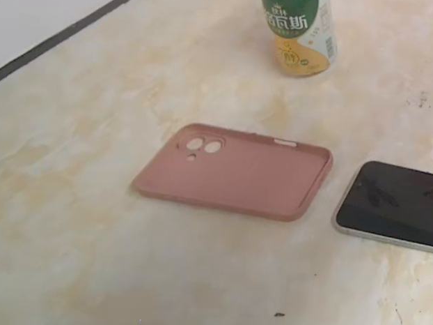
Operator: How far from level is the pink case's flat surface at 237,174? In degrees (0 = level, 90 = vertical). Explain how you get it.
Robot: Normal (right, down, forward): [-0.26, -0.66, -0.70]
Up: [-0.26, -0.66, -0.70]
Result: 0°
